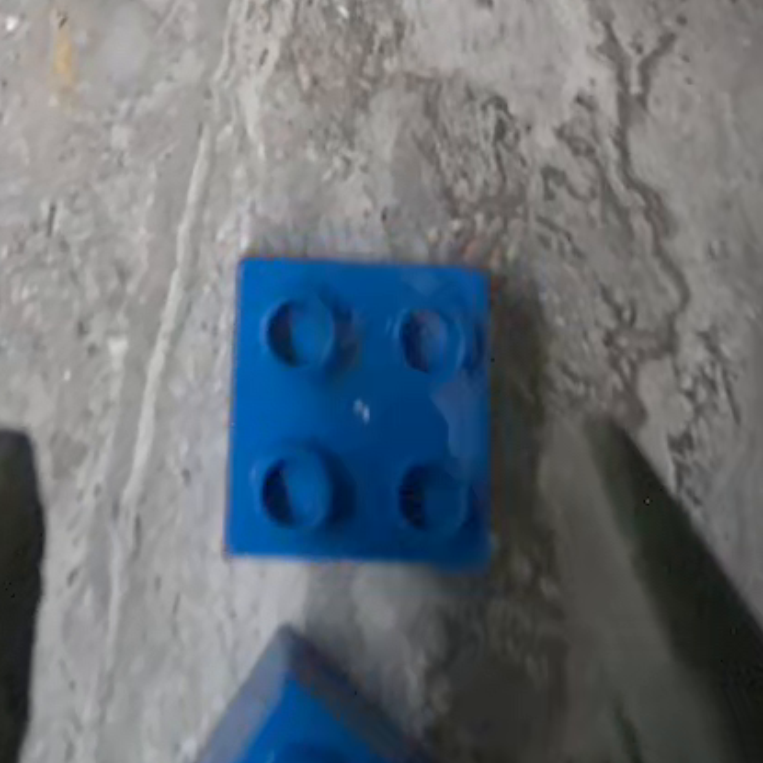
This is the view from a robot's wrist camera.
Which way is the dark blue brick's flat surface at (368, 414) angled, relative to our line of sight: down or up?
down
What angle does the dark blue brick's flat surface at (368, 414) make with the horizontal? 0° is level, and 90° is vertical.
3°
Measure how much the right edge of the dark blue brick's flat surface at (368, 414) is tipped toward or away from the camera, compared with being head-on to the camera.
9° away from the camera
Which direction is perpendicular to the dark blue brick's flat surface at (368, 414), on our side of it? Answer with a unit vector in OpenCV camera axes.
x=0.16, y=0.15, z=-0.98
